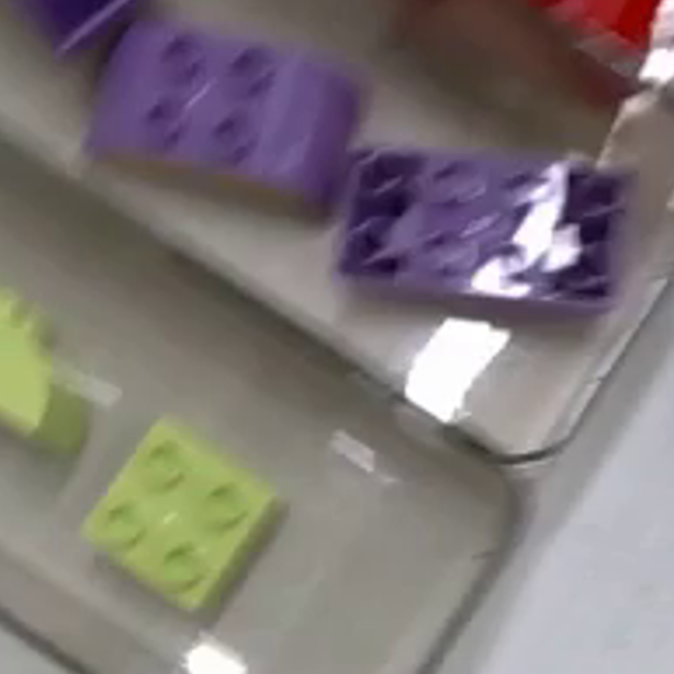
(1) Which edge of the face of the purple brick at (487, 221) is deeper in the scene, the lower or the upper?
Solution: upper
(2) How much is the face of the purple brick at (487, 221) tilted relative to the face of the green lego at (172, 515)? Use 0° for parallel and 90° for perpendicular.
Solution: 1 degree
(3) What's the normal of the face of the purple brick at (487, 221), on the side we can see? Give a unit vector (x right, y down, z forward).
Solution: (-0.11, -0.20, -0.97)
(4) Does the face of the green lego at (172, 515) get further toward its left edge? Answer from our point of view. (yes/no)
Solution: yes
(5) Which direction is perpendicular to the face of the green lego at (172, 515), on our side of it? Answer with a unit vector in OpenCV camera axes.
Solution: (-0.10, -0.20, -0.97)
